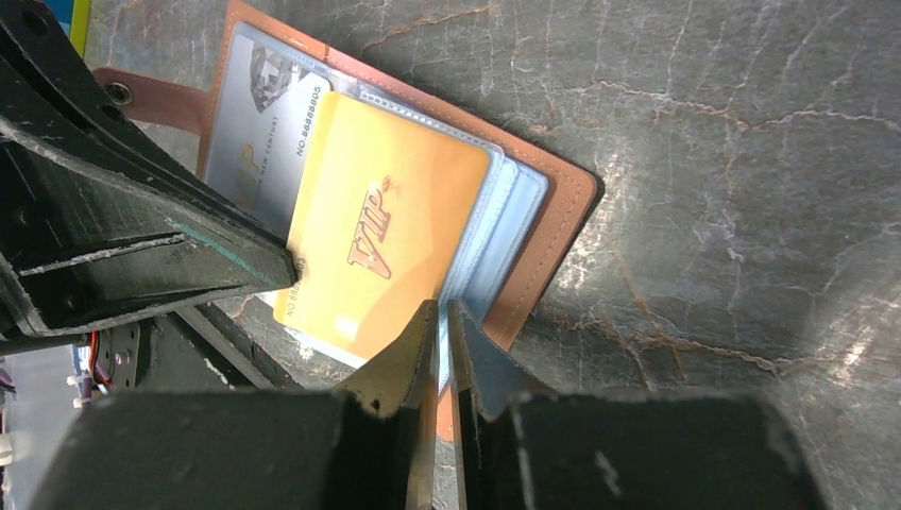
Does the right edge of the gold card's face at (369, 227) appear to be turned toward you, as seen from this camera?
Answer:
Yes
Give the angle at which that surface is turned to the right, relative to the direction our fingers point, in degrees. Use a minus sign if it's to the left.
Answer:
-14
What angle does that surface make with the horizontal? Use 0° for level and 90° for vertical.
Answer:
28 deg
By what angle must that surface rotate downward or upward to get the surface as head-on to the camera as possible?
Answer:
Turn it upward by 16 deg
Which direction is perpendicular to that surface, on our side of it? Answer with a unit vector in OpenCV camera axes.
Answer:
(-0.20, 0.31, -0.93)
